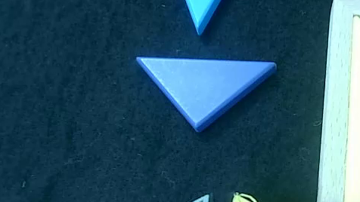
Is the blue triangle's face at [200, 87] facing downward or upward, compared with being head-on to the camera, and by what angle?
Upward by 25°.
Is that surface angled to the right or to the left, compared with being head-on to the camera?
To the left.
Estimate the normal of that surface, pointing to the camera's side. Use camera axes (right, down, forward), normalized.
[-0.22, -0.38, -0.90]
